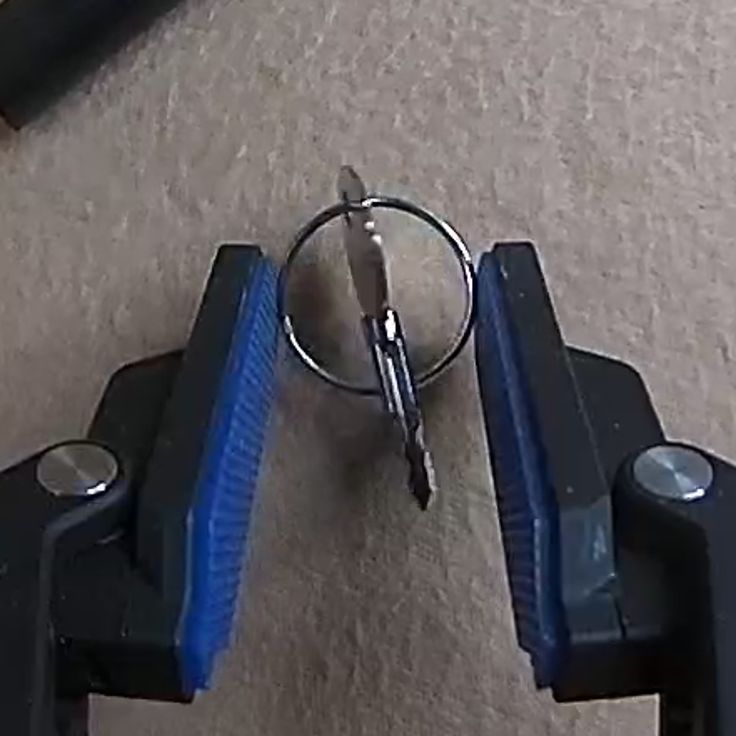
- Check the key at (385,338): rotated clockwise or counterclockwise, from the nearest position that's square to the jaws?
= Counterclockwise.
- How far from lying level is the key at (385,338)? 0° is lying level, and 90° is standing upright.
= 5 deg.
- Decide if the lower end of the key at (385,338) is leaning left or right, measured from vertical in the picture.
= Right.
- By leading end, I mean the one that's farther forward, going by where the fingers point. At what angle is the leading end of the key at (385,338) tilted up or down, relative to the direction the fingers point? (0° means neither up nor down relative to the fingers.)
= Up by 54 deg.
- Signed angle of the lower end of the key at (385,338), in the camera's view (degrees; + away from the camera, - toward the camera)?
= -3
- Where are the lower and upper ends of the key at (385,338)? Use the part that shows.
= (428,508) and (342,167)
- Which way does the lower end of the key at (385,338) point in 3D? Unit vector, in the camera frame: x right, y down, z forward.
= [0.24, 0.97, -0.02]
